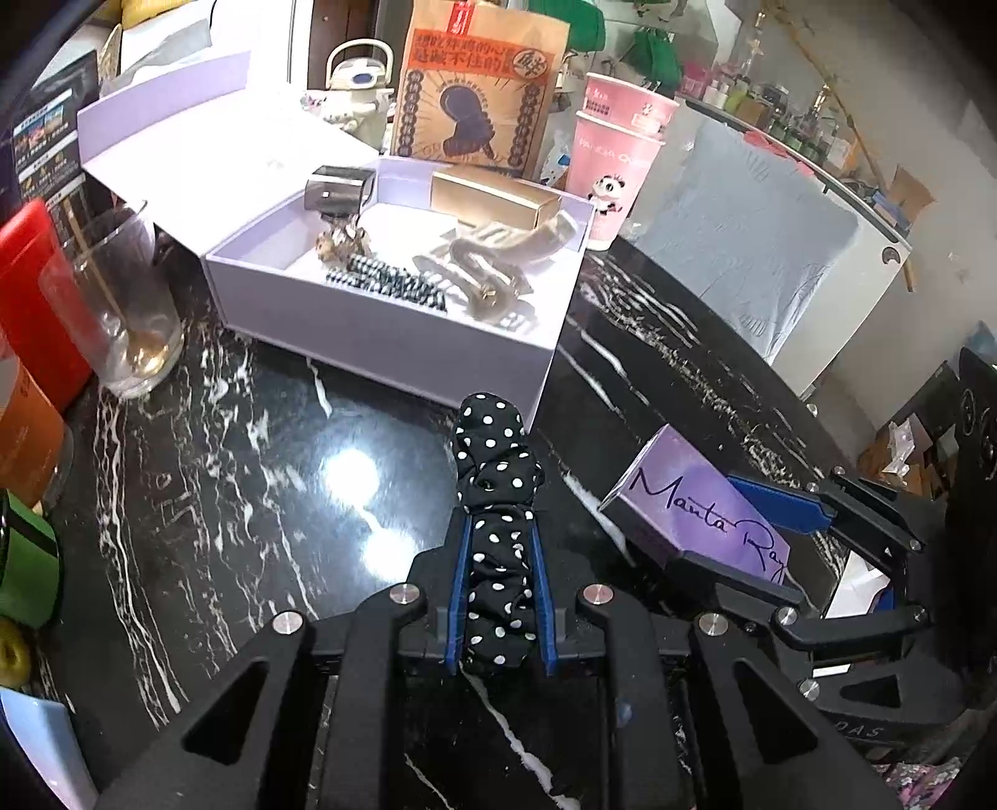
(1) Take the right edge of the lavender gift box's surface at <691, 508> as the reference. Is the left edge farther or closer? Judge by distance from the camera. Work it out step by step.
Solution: Normal (right, down, forward): [0.23, -0.61, -0.75]
Result: Closer.
